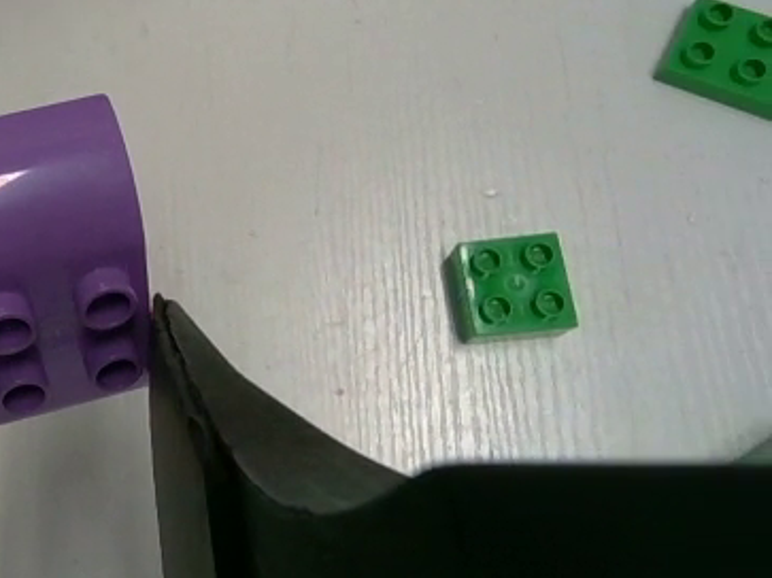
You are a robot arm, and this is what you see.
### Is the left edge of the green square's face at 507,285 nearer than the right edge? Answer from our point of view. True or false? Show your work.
Normal (right, down, forward): x=0.08, y=-0.20, z=-0.98
Result: True

